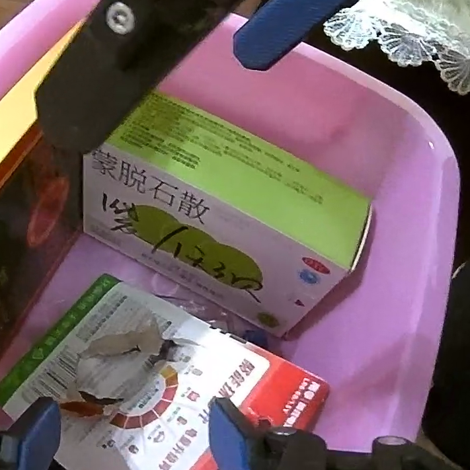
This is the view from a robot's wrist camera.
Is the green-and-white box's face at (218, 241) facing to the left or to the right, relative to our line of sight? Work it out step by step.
Normal (right, down, forward): [-0.40, 0.71, -0.59]
Result: left
